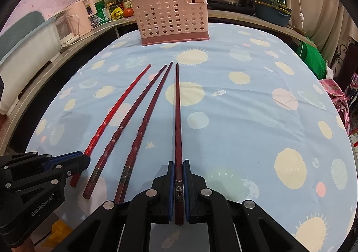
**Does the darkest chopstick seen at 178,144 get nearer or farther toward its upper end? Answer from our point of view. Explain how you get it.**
Ends: upper 177,63; lower 179,225
Axis, lower to upper (right, down, forward): (-0.01, -0.78, 0.62)
Result: farther

